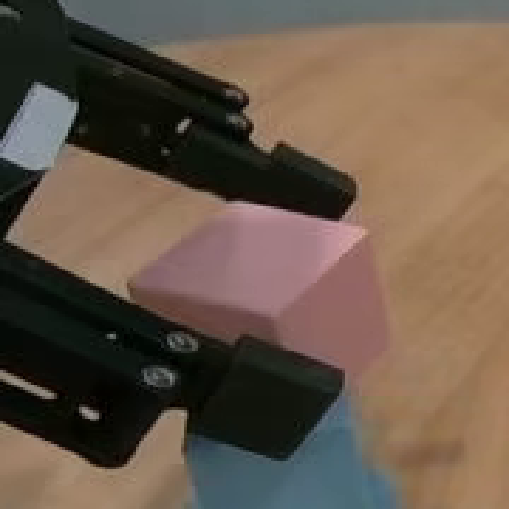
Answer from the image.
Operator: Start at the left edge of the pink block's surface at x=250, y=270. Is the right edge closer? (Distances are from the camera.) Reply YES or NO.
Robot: YES
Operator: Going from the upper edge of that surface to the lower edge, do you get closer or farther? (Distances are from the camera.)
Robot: Closer
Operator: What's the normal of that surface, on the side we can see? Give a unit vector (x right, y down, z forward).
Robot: x=-0.20, y=-0.79, z=-0.58
